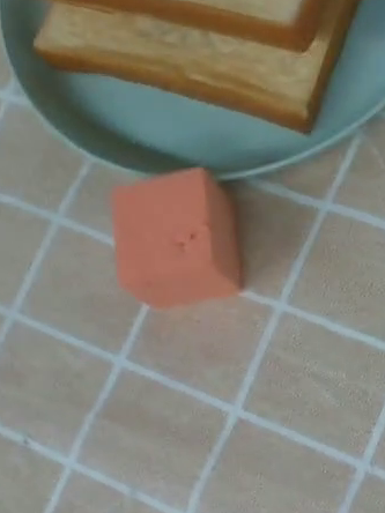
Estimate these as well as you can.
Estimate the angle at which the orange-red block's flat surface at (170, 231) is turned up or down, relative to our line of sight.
18° up

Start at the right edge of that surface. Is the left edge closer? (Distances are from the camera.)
no

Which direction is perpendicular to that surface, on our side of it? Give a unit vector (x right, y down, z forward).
x=-0.33, y=-0.27, z=-0.90

